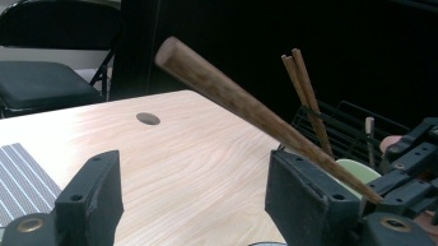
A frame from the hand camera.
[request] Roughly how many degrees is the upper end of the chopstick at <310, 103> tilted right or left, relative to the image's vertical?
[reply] Left by 21°
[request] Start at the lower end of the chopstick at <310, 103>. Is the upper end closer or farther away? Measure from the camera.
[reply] Closer
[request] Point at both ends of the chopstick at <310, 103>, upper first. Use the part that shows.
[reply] <289, 50> and <330, 156>
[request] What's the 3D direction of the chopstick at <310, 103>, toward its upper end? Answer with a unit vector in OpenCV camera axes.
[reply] x=-0.45, y=-0.80, z=-0.40
